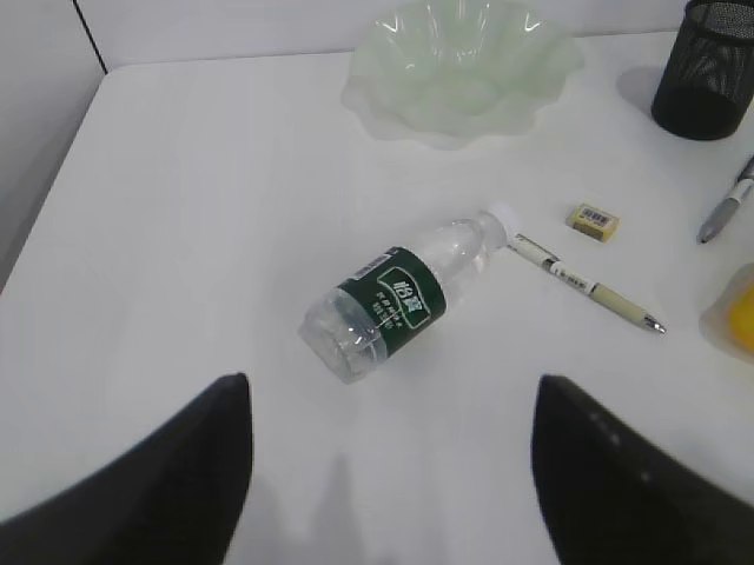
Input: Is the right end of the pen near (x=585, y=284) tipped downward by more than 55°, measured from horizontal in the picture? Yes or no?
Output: No.
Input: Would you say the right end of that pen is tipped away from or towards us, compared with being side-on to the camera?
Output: Towards.
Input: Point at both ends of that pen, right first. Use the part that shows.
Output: (x=665, y=332) and (x=512, y=240)
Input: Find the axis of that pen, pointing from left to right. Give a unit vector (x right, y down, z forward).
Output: (0.70, 0.54, -0.47)
